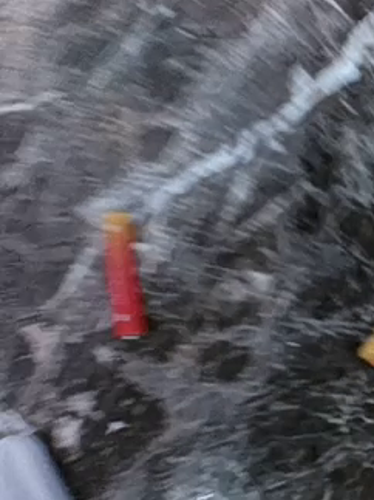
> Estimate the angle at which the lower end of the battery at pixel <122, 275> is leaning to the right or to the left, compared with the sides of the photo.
7° to the right
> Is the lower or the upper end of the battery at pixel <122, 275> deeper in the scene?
the upper end
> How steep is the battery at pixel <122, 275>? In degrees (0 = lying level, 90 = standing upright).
2°
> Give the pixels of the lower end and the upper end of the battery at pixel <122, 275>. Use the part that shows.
<131, 338> and <116, 212>
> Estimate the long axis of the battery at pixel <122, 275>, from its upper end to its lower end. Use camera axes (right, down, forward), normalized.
[0.14, 0.95, -0.29]
